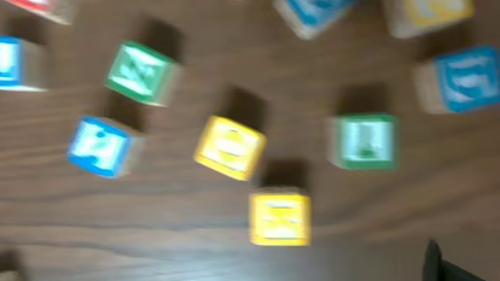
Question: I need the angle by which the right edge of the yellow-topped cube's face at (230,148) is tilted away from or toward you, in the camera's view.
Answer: toward me by 6°

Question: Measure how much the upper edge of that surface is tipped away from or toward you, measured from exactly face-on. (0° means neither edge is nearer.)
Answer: toward me by 6°

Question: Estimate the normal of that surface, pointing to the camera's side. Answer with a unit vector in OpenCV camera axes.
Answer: [-0.06, 0.09, -0.99]

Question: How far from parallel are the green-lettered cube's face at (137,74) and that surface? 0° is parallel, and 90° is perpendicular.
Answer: 6°

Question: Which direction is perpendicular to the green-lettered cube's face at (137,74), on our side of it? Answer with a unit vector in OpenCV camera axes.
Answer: [0.04, 0.05, -1.00]

